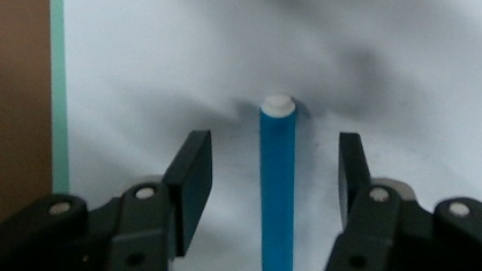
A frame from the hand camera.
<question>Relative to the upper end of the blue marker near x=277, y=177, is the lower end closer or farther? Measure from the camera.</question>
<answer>Farther</answer>
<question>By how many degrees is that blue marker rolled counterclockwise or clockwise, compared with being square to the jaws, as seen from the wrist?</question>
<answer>CW by 2°</answer>
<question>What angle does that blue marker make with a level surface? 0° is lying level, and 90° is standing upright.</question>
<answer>0°</answer>
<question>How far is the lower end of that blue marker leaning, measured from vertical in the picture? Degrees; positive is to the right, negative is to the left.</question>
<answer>0</answer>
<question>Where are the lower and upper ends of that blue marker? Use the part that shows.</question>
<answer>x=277, y=270 and x=277, y=95</answer>
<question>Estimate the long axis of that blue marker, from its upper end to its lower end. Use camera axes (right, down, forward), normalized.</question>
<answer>(0.03, 0.87, 0.49)</answer>
